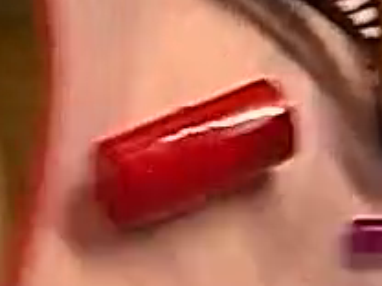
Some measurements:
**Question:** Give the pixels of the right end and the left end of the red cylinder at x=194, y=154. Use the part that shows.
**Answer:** x=293, y=111 and x=94, y=196

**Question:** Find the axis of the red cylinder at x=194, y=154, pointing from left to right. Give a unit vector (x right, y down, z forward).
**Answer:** (0.85, -0.35, 0.39)

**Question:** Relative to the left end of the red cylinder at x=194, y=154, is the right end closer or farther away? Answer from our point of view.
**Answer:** farther away

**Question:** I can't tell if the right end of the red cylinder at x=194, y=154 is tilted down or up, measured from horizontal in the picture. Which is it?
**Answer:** up

